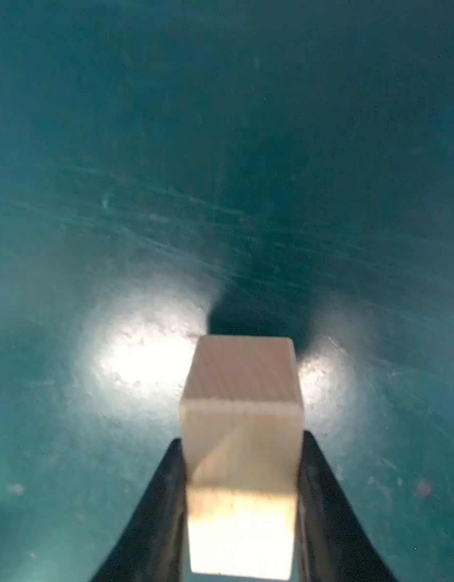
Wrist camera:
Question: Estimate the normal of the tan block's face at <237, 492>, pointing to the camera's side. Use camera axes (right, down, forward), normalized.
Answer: [-0.05, 0.37, -0.93]

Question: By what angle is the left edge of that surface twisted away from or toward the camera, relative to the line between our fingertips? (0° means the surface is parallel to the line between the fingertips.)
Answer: away by 3 deg

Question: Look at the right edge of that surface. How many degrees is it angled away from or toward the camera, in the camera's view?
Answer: toward by 2 deg

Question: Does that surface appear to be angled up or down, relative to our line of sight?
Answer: down

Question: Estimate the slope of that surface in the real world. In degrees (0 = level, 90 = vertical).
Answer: 3 deg

